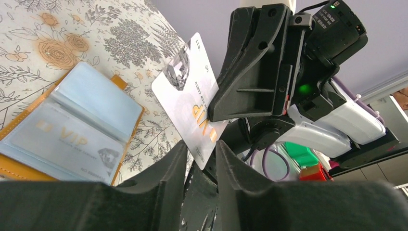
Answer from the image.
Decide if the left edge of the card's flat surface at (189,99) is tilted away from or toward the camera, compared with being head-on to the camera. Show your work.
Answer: Normal (right, down, forward): x=0.84, y=0.13, z=-0.52
Result: Toward.
